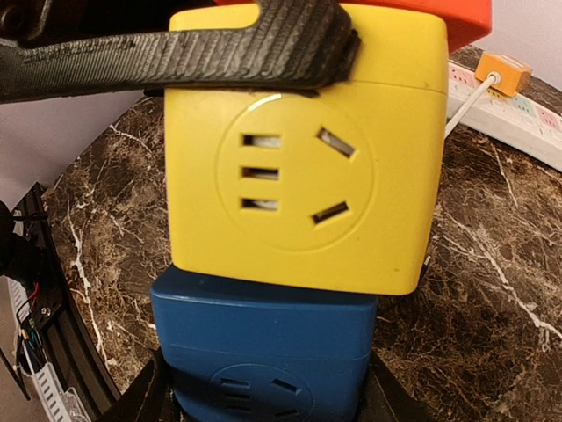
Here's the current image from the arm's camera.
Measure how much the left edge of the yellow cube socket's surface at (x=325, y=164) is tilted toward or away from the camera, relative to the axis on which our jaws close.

away by 11°

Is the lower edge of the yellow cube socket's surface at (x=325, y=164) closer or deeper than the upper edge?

deeper

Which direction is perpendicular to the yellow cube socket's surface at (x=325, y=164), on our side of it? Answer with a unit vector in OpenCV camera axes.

[-0.17, 0.30, -0.94]

